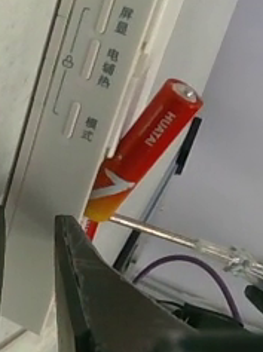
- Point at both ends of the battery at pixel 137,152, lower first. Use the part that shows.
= 87,217 and 188,84
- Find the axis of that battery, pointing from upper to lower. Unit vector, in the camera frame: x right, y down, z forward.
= (-0.53, 0.70, 0.48)
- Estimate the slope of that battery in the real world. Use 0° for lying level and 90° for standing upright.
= 16°
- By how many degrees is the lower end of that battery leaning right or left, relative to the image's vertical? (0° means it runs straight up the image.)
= 37° left
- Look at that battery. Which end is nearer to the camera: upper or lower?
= upper
